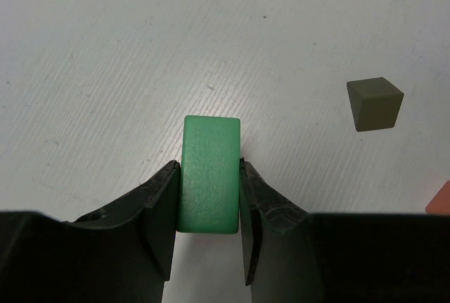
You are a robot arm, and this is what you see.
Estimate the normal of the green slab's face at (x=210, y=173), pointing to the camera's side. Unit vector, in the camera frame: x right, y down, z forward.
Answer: [0.08, -0.25, -0.96]
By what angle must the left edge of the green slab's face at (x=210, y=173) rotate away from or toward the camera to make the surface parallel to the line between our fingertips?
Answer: turn it 4 degrees away from the camera
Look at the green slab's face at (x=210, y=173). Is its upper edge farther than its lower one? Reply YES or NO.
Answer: YES
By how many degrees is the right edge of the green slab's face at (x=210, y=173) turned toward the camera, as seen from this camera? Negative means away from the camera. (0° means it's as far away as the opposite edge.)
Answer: -2
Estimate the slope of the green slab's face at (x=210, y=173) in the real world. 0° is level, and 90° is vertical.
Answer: 10 degrees
